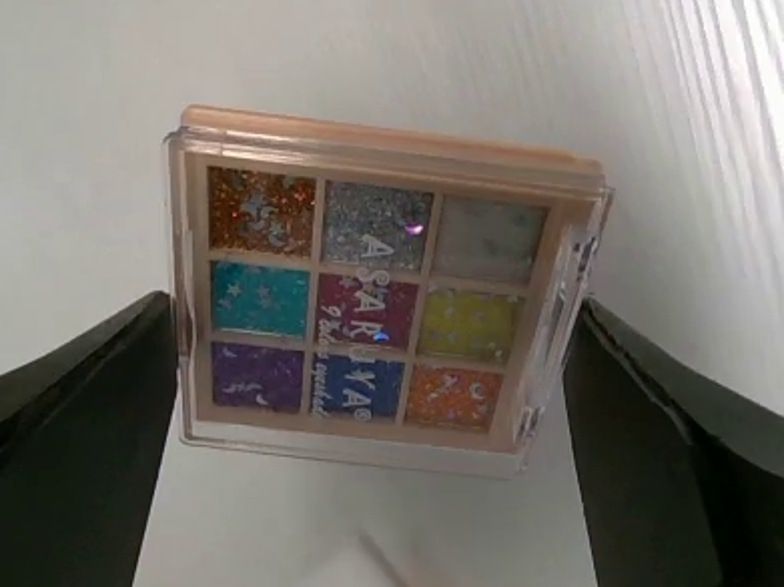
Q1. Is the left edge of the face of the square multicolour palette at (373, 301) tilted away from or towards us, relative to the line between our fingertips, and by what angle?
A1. Away by 3°.

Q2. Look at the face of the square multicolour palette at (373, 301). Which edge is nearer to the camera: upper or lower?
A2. Upper.

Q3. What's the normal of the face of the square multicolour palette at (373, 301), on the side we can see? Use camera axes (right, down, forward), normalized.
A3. [-0.07, 0.61, -0.79]

